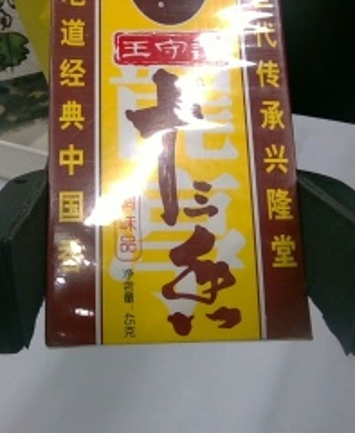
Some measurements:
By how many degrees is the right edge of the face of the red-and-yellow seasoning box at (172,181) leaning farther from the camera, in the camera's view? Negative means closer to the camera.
7
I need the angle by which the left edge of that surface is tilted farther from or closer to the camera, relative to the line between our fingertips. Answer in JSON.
{"direction": "closer", "degrees": 3}
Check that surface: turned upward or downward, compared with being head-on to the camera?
up
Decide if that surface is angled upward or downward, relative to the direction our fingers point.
up
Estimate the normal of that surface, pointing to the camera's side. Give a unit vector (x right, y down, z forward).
x=0.12, y=-0.20, z=-0.97
